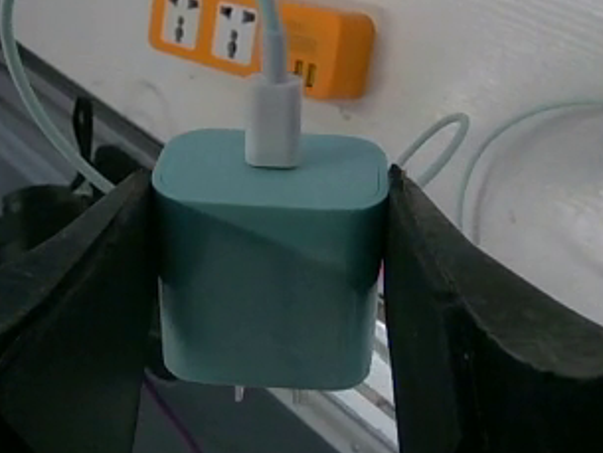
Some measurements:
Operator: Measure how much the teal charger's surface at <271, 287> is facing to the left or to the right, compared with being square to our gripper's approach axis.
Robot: 3 deg to the left
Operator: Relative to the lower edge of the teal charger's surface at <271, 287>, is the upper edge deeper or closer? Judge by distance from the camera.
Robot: closer
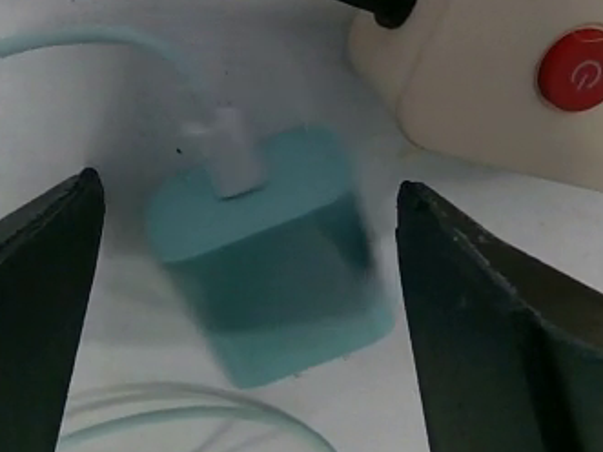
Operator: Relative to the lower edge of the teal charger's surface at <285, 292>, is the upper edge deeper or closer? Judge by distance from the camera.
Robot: closer
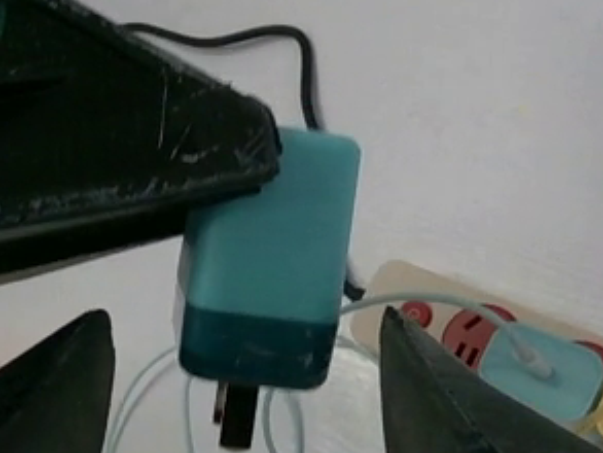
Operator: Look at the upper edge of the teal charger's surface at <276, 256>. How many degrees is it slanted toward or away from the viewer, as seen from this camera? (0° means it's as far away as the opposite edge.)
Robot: 4 deg toward the viewer
